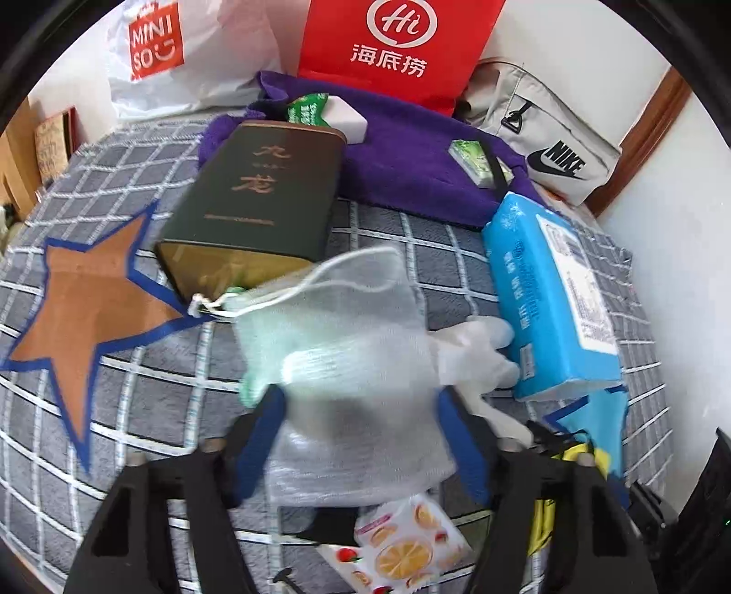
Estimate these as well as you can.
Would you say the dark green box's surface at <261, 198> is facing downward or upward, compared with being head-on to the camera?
Up.
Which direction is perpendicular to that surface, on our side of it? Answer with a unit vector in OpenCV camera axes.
[0.25, -0.50, -0.83]
